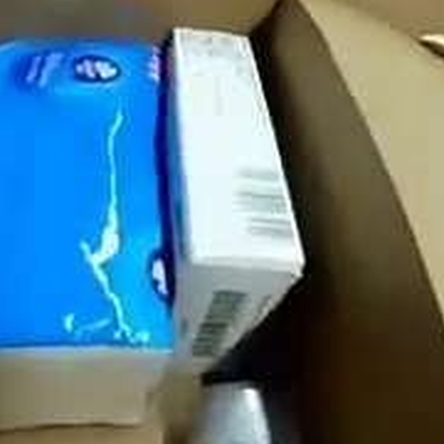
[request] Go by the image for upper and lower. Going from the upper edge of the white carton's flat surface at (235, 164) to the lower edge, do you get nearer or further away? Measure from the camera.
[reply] Nearer.
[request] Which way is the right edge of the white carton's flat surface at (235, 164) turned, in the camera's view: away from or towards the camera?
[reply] Away from the camera.
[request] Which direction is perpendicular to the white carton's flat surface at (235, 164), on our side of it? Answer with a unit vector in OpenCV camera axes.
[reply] x=0.19, y=-0.66, z=-0.73
